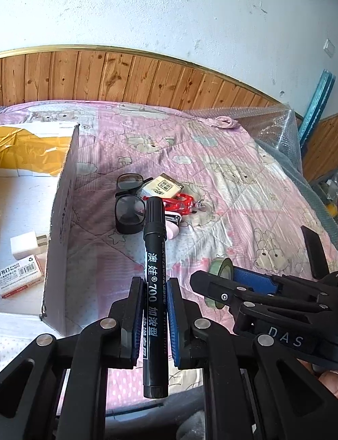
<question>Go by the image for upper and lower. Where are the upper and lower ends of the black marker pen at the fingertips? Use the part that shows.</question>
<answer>column 155, row 196 and column 155, row 398</answer>
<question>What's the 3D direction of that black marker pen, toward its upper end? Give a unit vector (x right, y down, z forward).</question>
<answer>[-0.04, -0.82, 0.57]</answer>
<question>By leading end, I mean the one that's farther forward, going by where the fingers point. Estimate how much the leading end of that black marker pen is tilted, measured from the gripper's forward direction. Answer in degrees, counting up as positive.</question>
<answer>42</answer>
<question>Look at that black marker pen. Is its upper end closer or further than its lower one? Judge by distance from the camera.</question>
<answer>further</answer>
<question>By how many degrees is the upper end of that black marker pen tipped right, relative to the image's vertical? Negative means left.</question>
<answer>0</answer>
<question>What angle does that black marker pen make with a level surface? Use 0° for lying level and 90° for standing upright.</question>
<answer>5 deg</answer>
